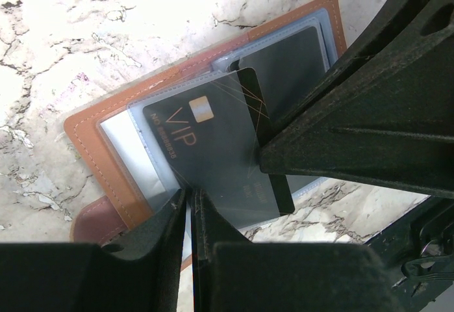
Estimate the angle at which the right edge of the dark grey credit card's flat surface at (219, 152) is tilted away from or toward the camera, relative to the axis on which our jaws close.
Away from the camera by 2°.

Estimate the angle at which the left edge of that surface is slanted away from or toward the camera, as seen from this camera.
Toward the camera by 6°.

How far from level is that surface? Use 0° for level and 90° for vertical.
21°.

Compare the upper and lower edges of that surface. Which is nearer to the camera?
The upper edge.

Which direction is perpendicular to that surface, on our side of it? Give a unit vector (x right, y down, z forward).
(0.13, 0.36, -0.93)

